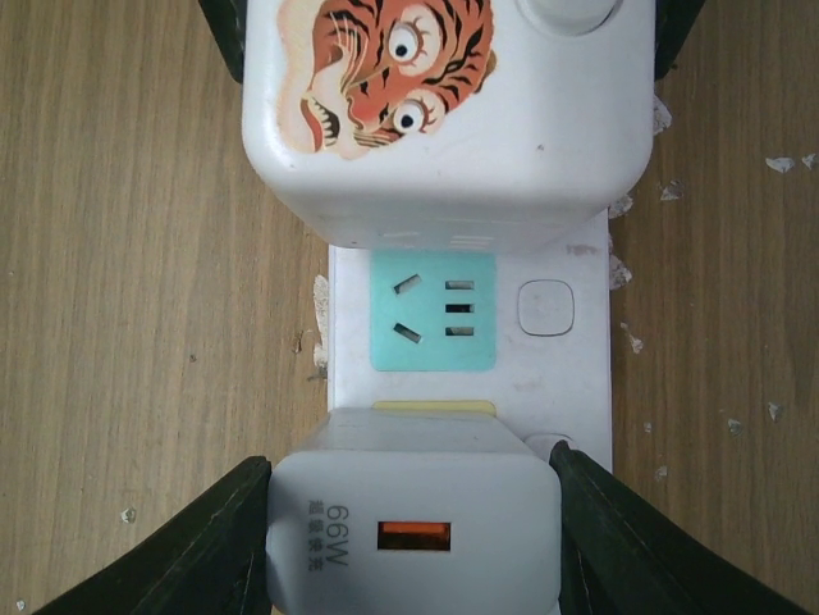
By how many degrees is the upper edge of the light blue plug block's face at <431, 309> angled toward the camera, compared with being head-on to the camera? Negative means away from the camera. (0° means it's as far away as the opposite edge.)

-5

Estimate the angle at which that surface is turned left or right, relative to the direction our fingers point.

1 degree right

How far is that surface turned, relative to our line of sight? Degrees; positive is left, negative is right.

-3

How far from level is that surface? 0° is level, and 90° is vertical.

2 degrees

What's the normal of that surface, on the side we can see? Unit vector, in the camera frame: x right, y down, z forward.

(0.00, -0.09, -1.00)

